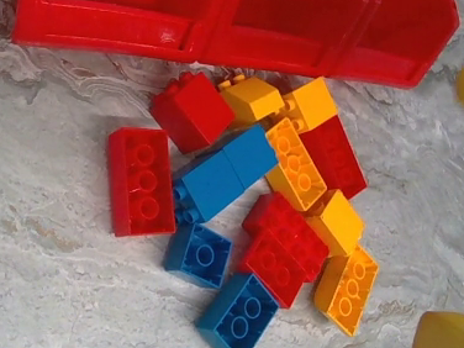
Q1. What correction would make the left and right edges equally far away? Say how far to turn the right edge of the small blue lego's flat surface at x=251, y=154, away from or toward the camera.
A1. Turn it toward the camera by 42°.

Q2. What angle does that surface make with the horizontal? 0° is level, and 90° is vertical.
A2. 1°.

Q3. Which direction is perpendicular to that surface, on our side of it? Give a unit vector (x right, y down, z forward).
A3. x=0.63, y=-0.15, z=-0.76

